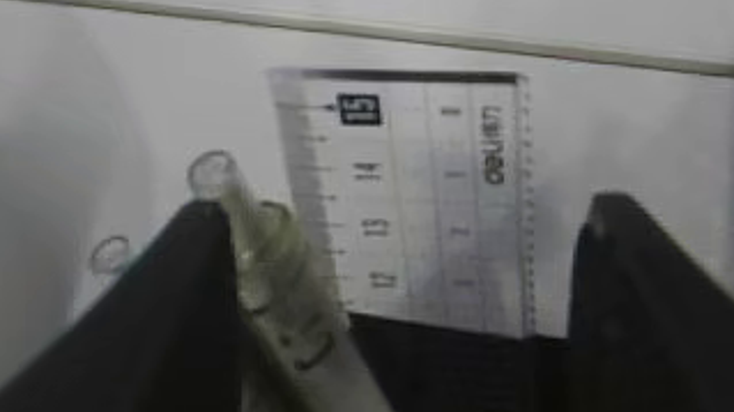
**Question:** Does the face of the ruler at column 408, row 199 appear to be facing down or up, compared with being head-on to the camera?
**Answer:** Down.

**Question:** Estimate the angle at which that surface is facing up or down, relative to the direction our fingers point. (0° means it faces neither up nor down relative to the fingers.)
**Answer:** Down by 16 deg.

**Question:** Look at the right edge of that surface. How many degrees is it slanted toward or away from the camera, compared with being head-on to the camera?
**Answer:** Toward by 10 deg.

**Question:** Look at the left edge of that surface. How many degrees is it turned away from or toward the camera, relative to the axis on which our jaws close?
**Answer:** Away by 8 deg.

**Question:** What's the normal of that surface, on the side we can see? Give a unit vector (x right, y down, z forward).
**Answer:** (-0.14, 0.77, -0.62)

